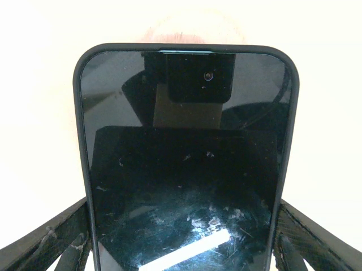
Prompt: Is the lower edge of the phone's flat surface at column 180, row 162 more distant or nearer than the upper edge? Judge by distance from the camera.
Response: More distant.

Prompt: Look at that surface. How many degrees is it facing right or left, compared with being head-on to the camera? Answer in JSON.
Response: {"direction": "left", "degrees": 1}

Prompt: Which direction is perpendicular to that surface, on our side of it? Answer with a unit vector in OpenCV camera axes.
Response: (-0.02, 0.25, -0.97)

